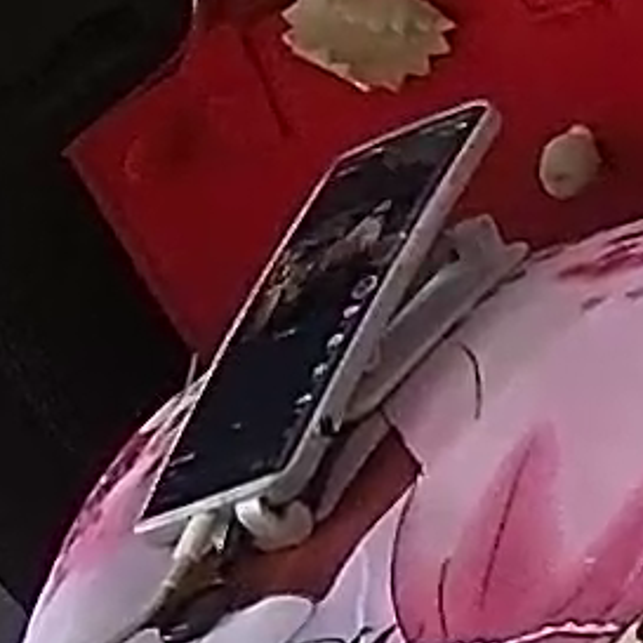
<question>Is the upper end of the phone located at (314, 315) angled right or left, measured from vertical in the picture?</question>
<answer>Right</answer>
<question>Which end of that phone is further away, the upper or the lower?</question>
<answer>Upper</answer>
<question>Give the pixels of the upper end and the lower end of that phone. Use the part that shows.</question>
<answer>(469, 93) and (181, 552)</answer>
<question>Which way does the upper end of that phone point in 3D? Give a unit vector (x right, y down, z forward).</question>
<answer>x=0.43, y=-0.75, z=0.50</answer>
